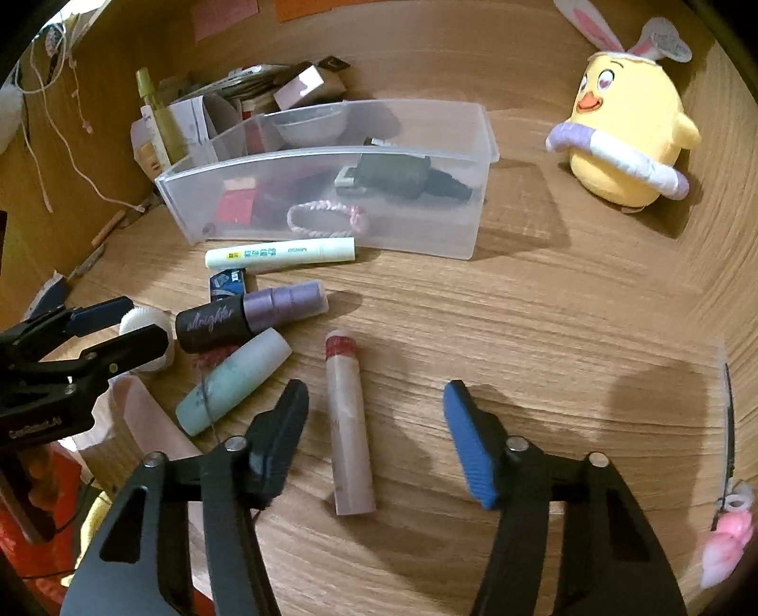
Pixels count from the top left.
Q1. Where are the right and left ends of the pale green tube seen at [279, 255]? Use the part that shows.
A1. [355, 249] and [204, 264]

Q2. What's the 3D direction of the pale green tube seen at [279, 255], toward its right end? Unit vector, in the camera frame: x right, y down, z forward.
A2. [1.00, -0.05, 0.03]

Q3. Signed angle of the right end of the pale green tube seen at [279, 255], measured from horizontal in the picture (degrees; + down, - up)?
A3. -6

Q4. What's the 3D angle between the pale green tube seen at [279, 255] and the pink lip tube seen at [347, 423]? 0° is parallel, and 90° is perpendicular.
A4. 86 degrees.

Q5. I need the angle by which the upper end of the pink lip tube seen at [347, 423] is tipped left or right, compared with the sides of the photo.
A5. Left by 5 degrees.

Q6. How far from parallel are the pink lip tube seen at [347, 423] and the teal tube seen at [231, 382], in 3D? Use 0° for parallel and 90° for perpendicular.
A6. 51 degrees.

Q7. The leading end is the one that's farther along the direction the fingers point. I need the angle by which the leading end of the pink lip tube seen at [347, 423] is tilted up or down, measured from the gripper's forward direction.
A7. Up by 40 degrees.

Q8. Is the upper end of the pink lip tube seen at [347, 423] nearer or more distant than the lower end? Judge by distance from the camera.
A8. More distant.

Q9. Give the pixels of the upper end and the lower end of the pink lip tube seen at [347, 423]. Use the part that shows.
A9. [340, 330] and [357, 515]

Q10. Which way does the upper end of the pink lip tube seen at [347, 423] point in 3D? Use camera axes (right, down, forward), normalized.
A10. [-0.12, -0.80, 0.58]

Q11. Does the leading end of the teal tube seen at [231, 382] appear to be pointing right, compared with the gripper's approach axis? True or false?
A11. True.

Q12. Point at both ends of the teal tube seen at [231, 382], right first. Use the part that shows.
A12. [283, 339] and [180, 426]

